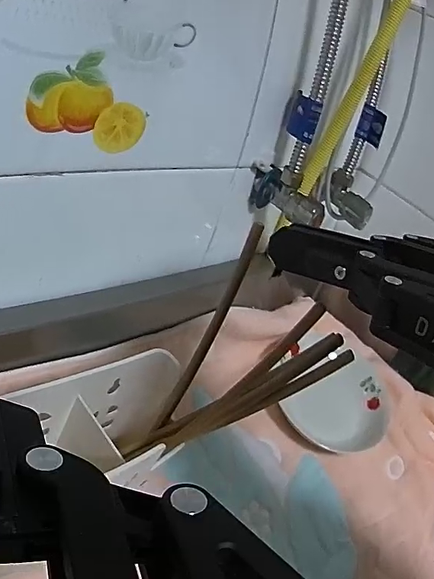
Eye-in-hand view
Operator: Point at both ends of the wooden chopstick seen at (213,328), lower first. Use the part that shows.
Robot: (156,429) and (260,223)
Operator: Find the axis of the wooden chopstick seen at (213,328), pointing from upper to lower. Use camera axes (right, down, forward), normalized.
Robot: x=-0.42, y=0.87, z=0.24
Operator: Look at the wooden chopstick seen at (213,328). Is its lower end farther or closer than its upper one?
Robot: farther
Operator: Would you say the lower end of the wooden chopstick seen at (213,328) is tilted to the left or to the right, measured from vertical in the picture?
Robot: left
